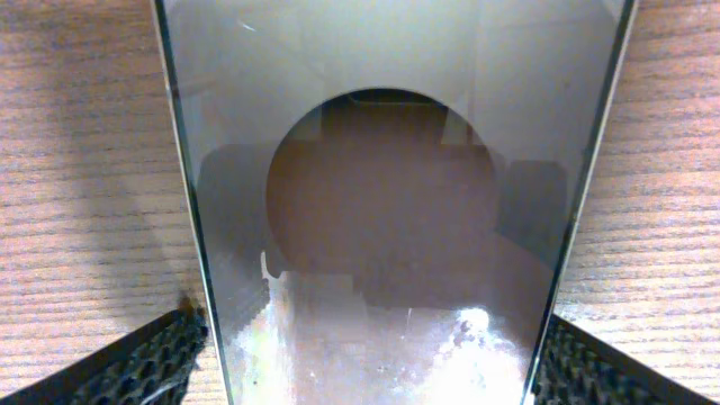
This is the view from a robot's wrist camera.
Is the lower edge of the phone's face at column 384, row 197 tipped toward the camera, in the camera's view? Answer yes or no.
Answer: No
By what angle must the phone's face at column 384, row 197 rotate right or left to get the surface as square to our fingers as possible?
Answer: 0 degrees
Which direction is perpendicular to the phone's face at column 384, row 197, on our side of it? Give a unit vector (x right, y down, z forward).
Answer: (0.00, 0.39, -0.92)
